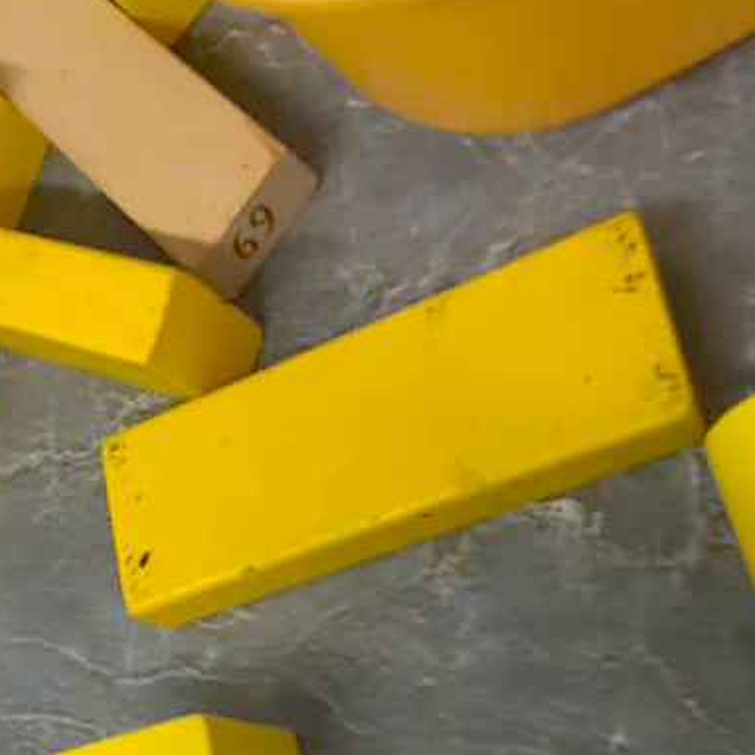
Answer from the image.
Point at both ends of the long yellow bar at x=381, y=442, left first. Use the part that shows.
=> x=109, y=553 and x=675, y=321
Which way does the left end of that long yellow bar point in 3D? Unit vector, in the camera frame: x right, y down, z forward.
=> [-0.90, 0.36, 0.24]
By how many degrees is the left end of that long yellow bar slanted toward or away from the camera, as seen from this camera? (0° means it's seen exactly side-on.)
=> 16 degrees away
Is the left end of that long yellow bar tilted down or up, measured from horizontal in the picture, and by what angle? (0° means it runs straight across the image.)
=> 22 degrees down
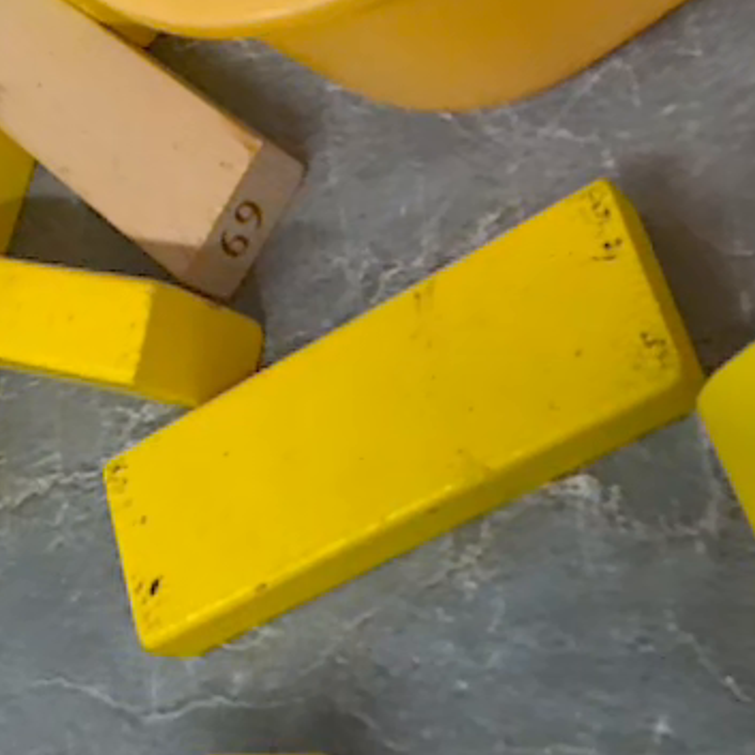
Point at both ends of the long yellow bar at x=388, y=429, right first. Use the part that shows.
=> x=664, y=273 and x=114, y=583
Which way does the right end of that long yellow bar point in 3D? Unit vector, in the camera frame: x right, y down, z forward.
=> [0.83, -0.45, -0.33]
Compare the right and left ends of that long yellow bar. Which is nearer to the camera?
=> right
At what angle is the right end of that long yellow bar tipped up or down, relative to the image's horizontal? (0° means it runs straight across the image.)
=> 29 degrees up
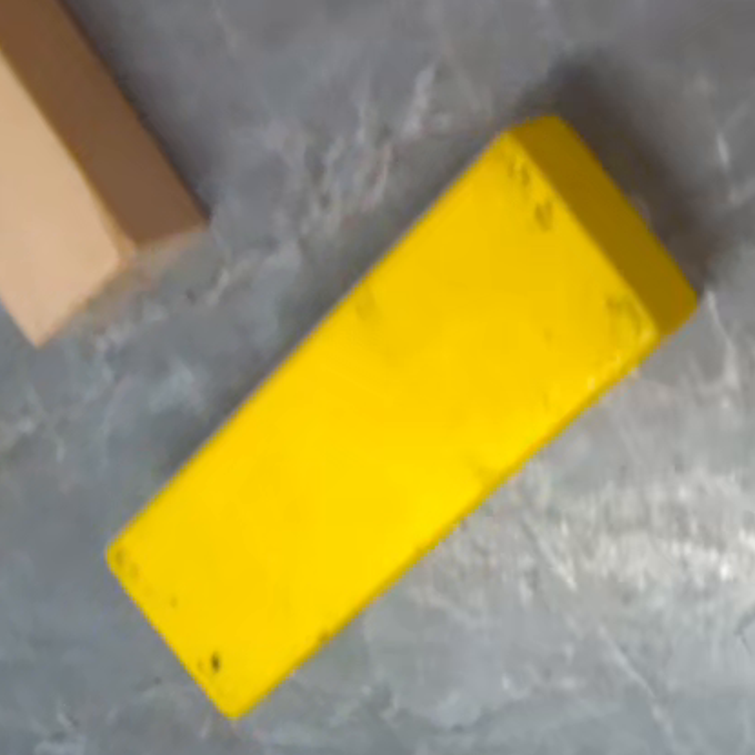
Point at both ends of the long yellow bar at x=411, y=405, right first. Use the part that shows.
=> x=626, y=192 and x=163, y=651
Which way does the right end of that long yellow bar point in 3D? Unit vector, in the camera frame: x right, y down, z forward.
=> [0.56, -0.56, -0.61]
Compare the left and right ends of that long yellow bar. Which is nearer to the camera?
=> right
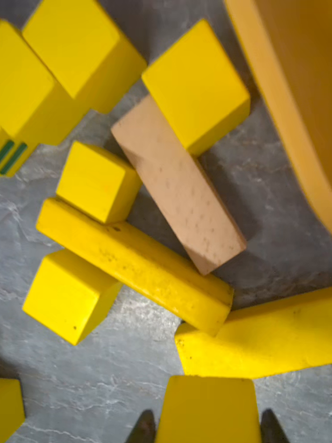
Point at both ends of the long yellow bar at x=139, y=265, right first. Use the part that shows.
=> x=229, y=312 and x=39, y=211
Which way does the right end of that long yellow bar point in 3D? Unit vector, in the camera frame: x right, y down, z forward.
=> [0.89, 0.44, -0.13]
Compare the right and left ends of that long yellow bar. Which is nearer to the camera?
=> right
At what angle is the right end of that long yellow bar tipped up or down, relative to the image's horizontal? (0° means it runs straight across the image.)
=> 28 degrees down
